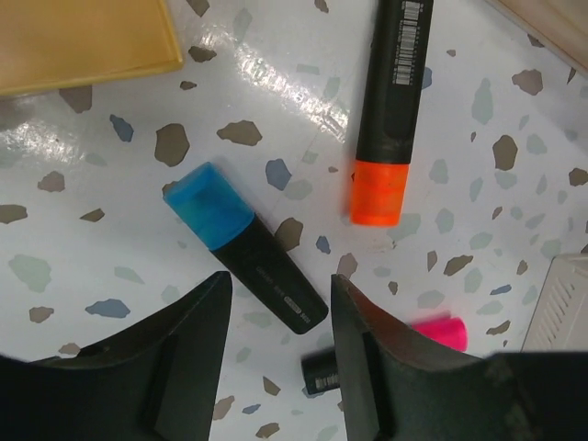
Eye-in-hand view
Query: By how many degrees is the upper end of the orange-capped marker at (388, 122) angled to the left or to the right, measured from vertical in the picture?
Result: 6° to the right
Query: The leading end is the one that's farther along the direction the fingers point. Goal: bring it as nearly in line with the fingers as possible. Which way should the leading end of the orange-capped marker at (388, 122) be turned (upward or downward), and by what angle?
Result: turn it 60° downward
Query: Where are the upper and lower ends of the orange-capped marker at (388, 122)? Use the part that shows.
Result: (400, 0) and (377, 226)
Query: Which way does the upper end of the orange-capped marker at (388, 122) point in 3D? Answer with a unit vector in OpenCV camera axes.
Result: (0.03, -0.95, -0.31)
